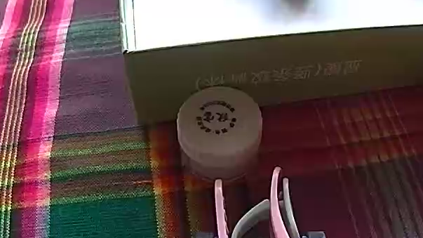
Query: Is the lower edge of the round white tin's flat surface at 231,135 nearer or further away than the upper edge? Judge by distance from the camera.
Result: nearer
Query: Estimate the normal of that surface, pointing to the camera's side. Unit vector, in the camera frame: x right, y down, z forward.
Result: [-0.03, -0.56, -0.83]
